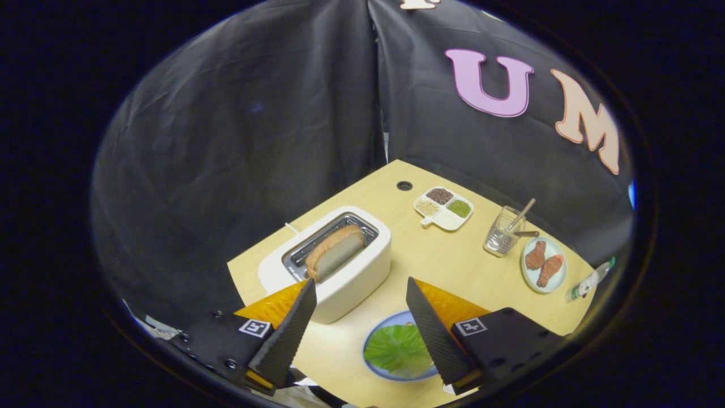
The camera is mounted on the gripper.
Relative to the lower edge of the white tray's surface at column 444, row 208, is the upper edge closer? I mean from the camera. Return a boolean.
false
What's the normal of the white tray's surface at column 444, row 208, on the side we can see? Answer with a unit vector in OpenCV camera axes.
(-0.12, -0.68, -0.72)
